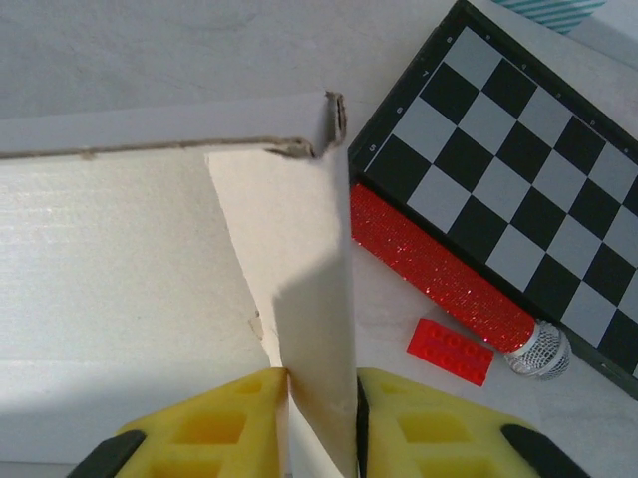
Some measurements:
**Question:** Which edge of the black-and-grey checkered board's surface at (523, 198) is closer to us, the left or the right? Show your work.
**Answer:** Normal (right, down, forward): (0.19, -0.11, -0.97)
Result: left

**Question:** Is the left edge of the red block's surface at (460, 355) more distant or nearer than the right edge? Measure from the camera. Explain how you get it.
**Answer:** Normal (right, down, forward): (0.11, -0.10, -0.99)
Result: nearer

